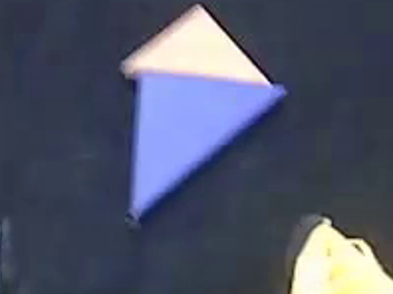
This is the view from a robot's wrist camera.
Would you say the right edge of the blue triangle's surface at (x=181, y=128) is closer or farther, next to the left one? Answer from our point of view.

Farther.

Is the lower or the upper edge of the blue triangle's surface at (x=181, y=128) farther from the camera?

Upper.

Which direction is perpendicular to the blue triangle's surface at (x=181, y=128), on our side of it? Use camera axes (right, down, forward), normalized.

[0.19, -0.29, -0.94]

